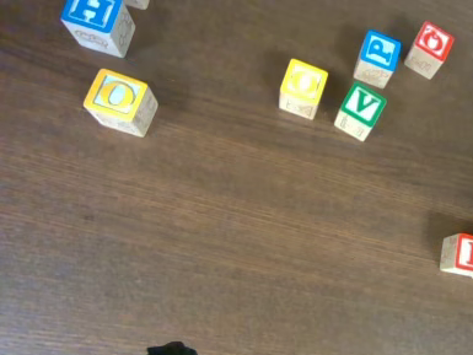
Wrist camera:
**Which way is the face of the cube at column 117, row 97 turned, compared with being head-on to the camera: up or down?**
Up.

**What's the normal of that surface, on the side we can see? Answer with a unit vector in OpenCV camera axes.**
[-0.06, -0.28, -0.96]

